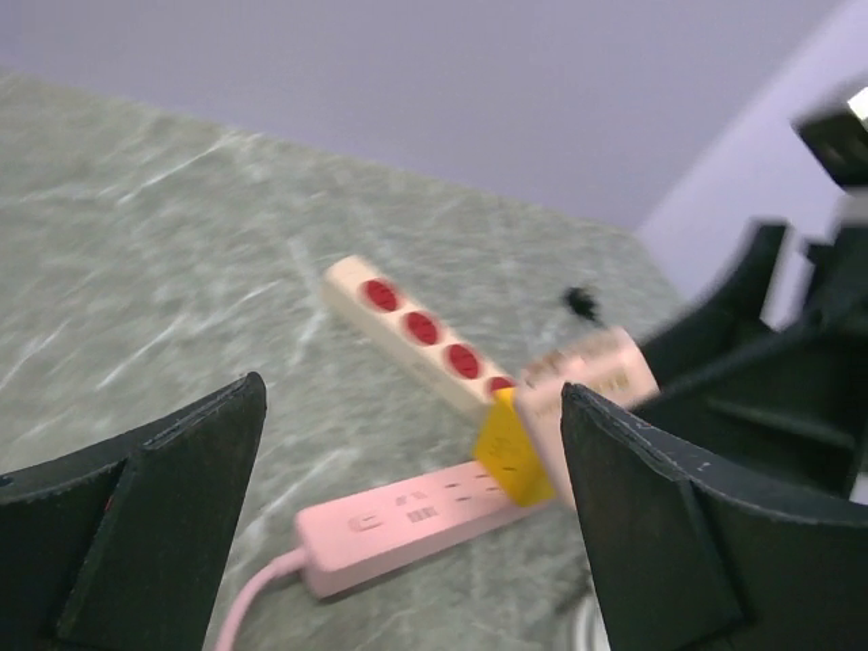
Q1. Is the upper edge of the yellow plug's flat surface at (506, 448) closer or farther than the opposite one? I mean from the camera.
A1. closer

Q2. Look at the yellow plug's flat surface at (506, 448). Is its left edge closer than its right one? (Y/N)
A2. N

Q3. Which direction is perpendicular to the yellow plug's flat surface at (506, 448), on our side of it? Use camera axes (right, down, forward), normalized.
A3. (-0.78, 0.07, -0.62)

